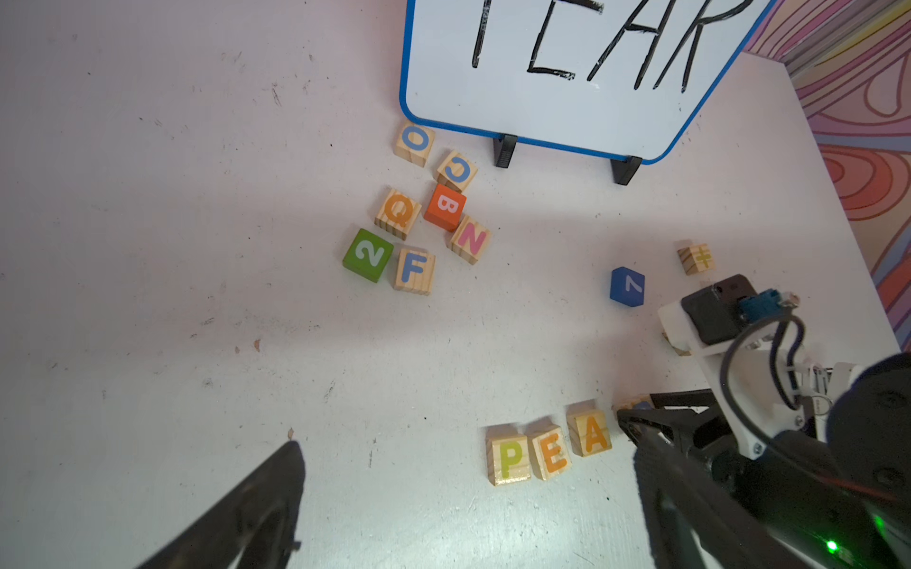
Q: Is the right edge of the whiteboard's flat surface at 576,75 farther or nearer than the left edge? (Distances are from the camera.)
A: Farther.
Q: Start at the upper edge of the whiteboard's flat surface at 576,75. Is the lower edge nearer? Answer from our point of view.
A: No.
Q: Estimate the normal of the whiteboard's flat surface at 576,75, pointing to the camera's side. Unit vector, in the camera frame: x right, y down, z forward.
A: x=0.15, y=0.74, z=-0.65
